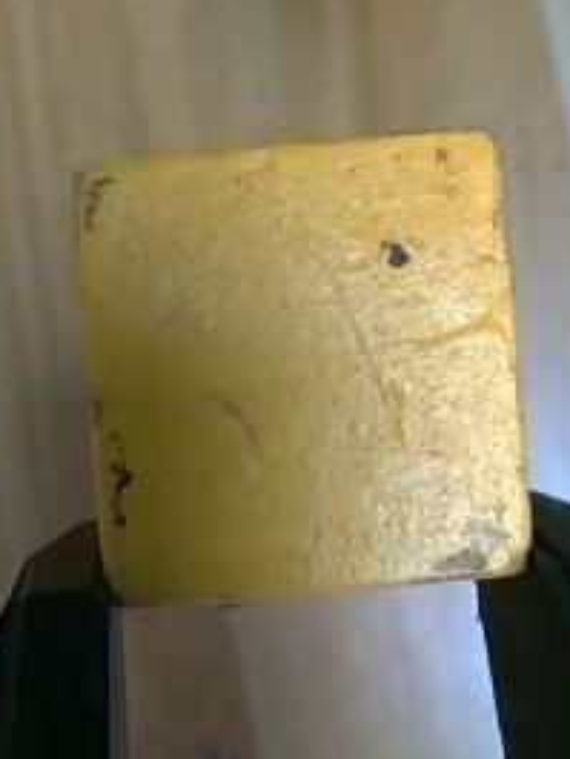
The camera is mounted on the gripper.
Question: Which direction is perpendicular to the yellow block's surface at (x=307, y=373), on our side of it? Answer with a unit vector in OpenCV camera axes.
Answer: [0.07, -0.09, -0.99]

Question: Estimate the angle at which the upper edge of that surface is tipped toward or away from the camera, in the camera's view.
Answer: Away by 6°

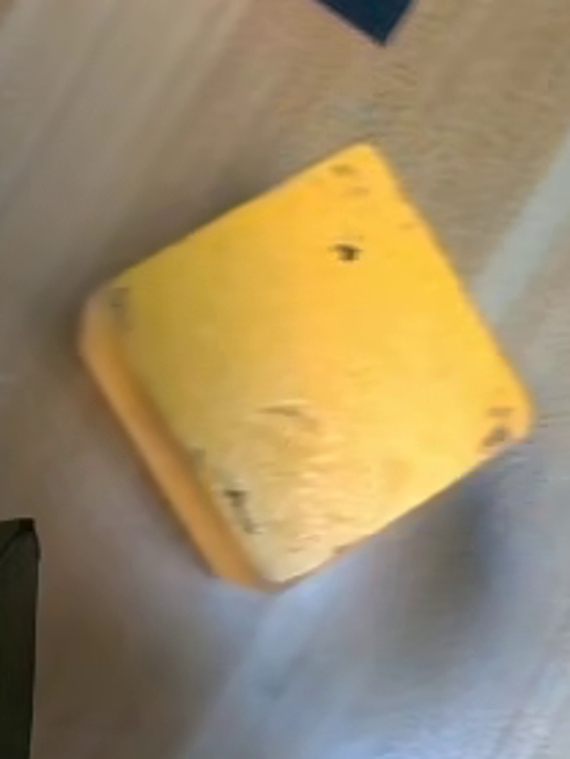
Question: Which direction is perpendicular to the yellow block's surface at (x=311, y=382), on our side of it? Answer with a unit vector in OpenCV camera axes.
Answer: [0.19, -0.14, -0.97]

